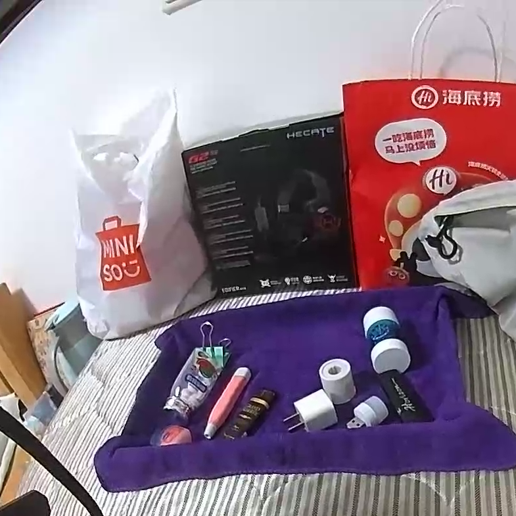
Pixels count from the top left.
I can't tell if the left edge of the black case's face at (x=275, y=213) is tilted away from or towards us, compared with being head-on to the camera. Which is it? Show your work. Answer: Normal (right, down, forward): x=-0.35, y=0.44, z=-0.83
Result: Away from us
